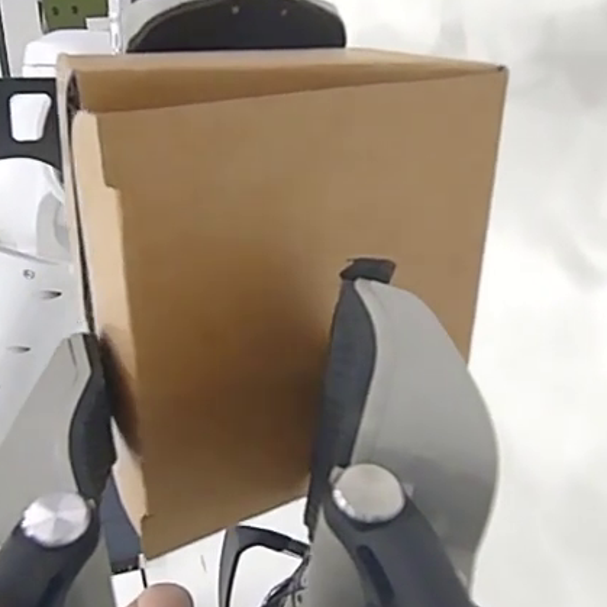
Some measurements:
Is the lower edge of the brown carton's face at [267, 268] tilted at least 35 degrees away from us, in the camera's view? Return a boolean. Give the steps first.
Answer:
Normal (right, down, forward): [0.50, 0.31, -0.81]
Result: False
